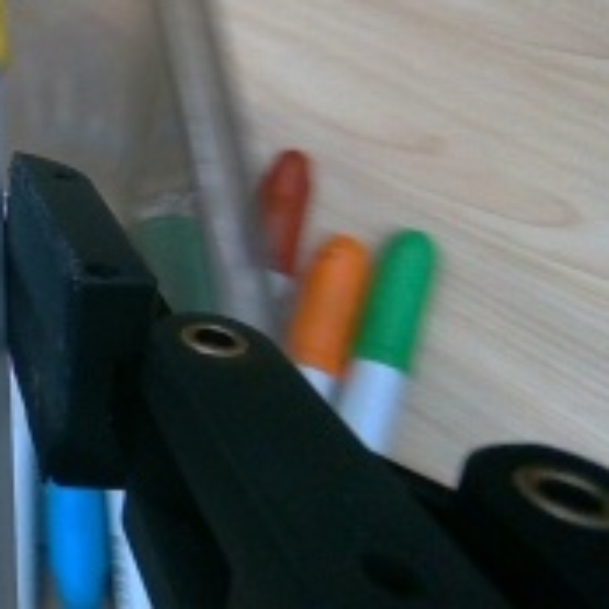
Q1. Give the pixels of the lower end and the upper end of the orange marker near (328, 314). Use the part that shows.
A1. (310, 391) and (347, 238)

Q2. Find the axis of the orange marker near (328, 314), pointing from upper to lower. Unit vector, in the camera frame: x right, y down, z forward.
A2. [-0.23, 0.92, -0.31]

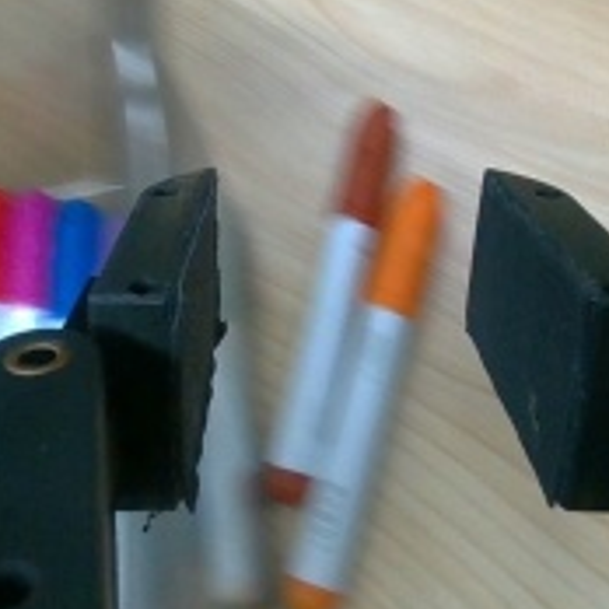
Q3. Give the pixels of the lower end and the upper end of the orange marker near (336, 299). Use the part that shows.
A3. (283, 503) and (385, 104)

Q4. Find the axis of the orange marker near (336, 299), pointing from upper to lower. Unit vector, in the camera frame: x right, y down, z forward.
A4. [-0.26, 0.94, -0.22]

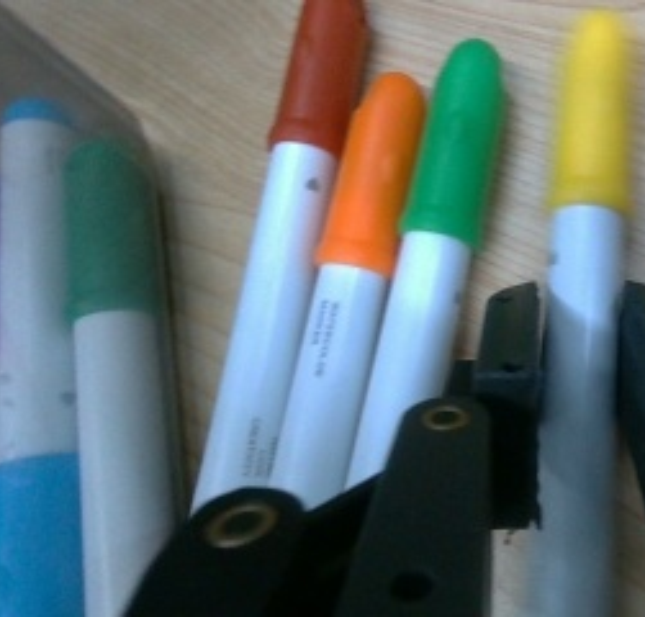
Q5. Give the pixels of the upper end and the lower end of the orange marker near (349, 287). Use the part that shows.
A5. (394, 72) and (305, 507)

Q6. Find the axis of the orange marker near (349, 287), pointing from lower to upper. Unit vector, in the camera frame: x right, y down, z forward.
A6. [0.20, -0.97, 0.13]

